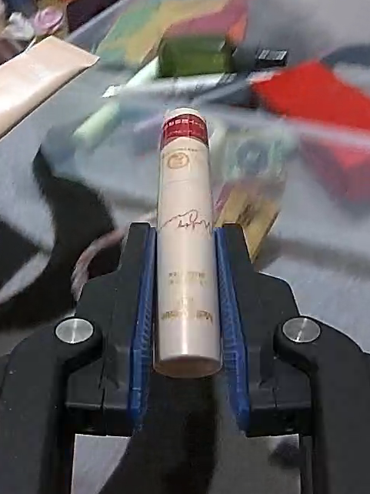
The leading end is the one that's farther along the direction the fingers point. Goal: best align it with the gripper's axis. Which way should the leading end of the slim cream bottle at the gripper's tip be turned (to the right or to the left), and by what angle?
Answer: 0 deg
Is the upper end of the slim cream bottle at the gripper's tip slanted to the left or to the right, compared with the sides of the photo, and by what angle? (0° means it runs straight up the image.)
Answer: 1 deg left
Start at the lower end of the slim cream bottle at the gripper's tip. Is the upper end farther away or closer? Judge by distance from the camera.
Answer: farther away
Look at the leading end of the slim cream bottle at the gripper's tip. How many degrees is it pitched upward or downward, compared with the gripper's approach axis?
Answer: 24 deg up
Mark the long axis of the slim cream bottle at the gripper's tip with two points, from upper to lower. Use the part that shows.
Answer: (182, 108) and (187, 378)
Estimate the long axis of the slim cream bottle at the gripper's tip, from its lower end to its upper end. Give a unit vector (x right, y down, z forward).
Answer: [-0.02, -0.81, 0.59]
